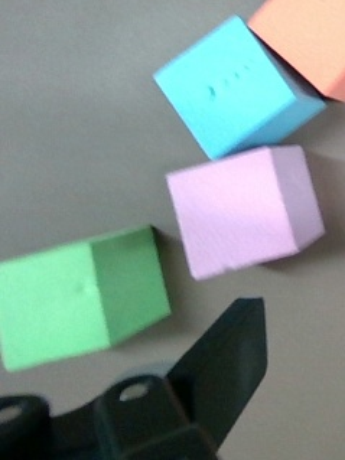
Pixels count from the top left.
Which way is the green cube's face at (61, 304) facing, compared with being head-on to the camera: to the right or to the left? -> Left.
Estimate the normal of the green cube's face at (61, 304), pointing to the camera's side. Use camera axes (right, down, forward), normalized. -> [-0.47, 0.08, -0.88]
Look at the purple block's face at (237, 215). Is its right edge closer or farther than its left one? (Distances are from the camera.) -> Closer.
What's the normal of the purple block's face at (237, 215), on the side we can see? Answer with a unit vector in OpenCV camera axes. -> [-0.48, 0.11, -0.87]
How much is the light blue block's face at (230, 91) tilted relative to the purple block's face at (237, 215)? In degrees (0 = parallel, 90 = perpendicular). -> 0 degrees.
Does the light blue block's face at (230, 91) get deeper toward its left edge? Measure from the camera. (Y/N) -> Y
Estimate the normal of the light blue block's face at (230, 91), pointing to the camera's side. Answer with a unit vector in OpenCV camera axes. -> [-0.48, 0.12, -0.87]
